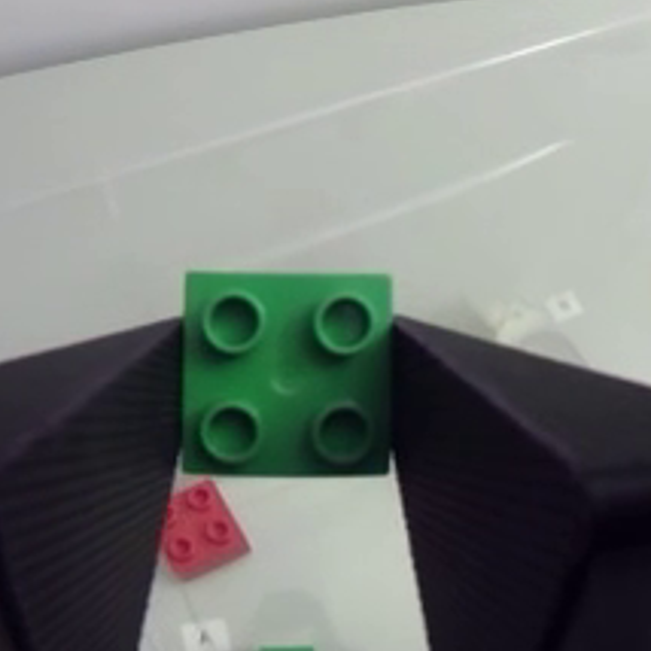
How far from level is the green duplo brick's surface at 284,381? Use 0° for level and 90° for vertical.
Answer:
33°
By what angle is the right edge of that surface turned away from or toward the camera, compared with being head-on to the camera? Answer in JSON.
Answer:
{"direction": "none", "degrees": 0}
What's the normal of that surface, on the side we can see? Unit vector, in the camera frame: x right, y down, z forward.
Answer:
[0.07, 0.07, -1.00]
